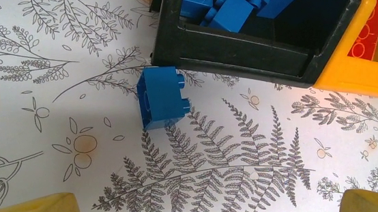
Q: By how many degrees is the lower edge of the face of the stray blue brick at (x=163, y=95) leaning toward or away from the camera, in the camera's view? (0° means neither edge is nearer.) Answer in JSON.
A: {"direction": "toward", "degrees": 16}
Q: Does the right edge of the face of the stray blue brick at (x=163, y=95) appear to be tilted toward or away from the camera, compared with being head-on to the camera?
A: Away.
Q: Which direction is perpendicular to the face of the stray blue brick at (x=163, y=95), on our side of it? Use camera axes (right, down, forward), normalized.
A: x=0.29, y=-0.23, z=-0.93
